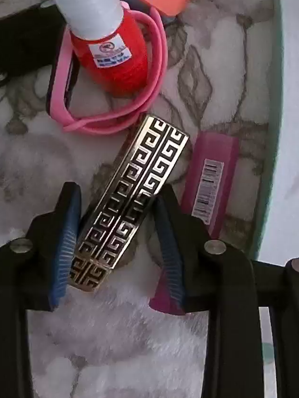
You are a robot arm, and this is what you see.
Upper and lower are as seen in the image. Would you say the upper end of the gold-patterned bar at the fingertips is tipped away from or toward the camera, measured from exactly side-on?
Toward
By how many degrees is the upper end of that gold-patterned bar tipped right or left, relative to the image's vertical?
28 degrees right
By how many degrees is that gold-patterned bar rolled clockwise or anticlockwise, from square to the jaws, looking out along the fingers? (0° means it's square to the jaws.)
29 degrees clockwise
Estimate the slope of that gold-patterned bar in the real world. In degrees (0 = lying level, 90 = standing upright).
3 degrees
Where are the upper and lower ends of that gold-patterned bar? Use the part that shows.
167,121 and 77,288
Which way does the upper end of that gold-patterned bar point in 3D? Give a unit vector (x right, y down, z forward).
[0.46, -0.88, -0.08]
